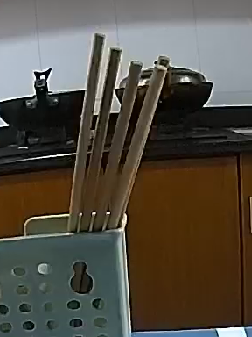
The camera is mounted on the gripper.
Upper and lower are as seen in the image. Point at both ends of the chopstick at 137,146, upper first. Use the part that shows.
163,63 and 111,230
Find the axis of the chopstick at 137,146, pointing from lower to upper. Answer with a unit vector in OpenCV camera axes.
(0.25, -0.86, -0.45)
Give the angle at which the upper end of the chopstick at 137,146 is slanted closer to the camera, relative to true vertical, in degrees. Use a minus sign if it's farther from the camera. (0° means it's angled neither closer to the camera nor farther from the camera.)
23
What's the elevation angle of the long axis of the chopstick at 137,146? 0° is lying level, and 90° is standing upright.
61°
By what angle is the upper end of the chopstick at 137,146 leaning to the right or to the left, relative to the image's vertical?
17° to the right
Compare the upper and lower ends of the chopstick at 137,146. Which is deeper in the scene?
the lower end
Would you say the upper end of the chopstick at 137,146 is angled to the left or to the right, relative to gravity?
to the right
